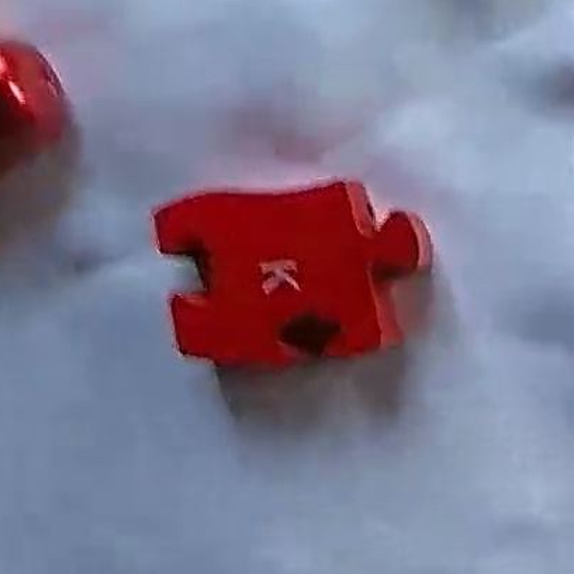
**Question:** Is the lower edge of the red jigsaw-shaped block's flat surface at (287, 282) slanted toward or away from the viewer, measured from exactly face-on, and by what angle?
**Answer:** away by 2°

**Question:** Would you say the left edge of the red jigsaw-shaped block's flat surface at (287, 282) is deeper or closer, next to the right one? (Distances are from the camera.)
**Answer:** deeper

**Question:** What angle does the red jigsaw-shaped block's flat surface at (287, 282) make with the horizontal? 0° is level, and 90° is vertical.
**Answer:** 2°

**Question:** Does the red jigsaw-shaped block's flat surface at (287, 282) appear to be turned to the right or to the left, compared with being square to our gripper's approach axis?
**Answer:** left

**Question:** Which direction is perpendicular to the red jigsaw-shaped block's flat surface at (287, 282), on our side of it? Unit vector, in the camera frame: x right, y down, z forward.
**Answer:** x=-0.29, y=0.04, z=-0.96

